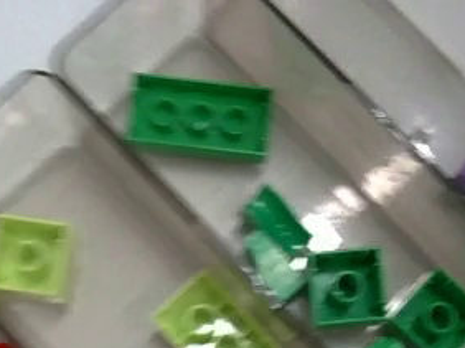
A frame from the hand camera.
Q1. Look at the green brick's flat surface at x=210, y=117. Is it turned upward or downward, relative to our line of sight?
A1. Up.

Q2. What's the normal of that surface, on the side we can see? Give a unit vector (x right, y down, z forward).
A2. x=0.04, y=-0.37, z=-0.93

